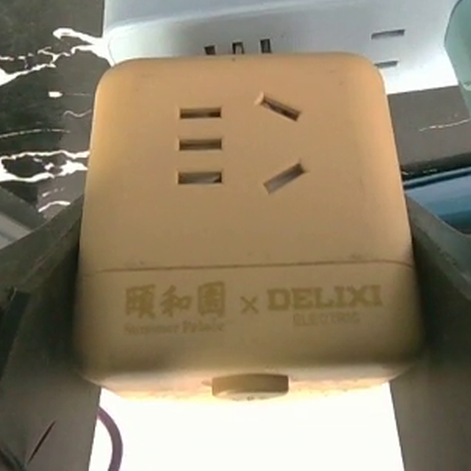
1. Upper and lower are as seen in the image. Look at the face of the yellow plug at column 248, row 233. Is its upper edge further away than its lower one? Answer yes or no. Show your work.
Normal (right, down, forward): [-0.03, -0.27, -0.96]
Result: yes
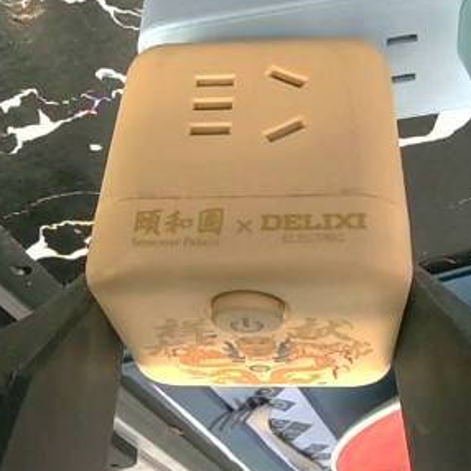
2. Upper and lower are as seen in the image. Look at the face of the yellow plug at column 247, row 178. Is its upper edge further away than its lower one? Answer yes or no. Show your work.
Normal (right, down, forward): [-0.10, -0.55, -0.83]
Result: yes
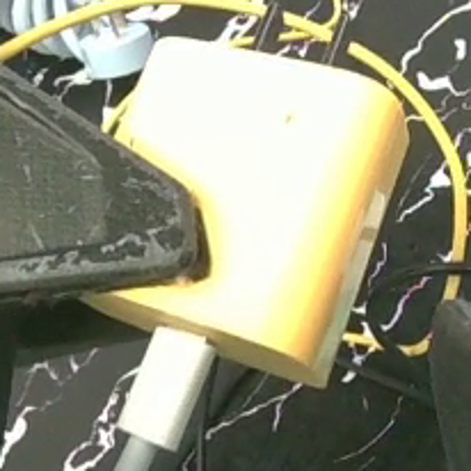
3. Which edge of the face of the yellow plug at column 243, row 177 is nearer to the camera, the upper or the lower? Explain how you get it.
Normal (right, down, forward): [-0.26, -0.33, -0.91]
Result: lower
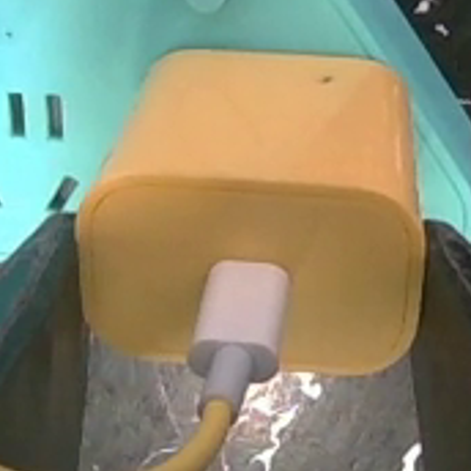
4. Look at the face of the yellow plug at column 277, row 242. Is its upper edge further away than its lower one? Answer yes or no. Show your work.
Normal (right, down, forward): [-0.12, 0.46, -0.88]
Result: no
